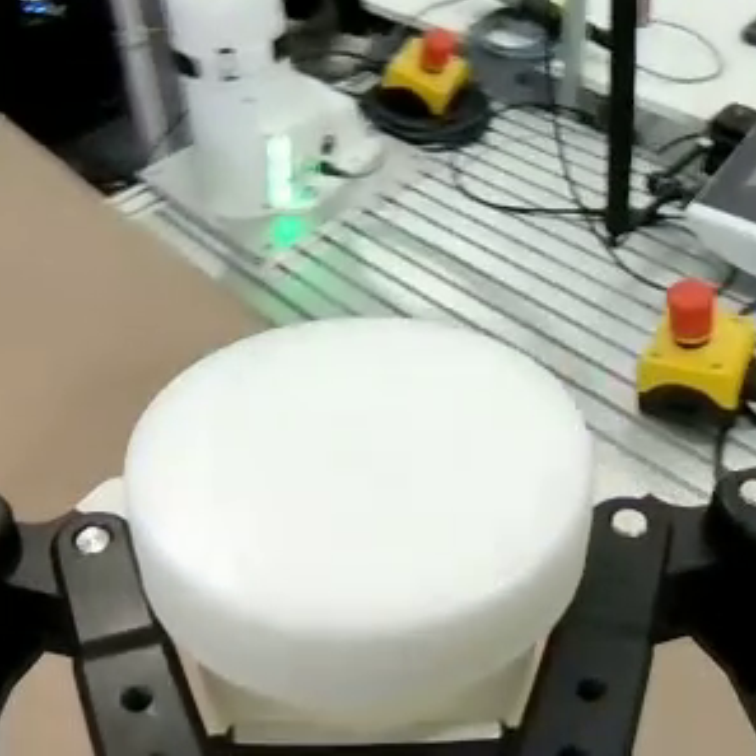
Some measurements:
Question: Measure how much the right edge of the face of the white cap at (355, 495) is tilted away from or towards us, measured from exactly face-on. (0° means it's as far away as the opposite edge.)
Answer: 6 degrees towards

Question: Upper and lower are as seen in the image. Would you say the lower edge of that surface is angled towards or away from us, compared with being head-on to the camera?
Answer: towards

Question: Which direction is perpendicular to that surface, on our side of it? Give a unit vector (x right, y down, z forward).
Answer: (-0.06, -0.75, -0.66)

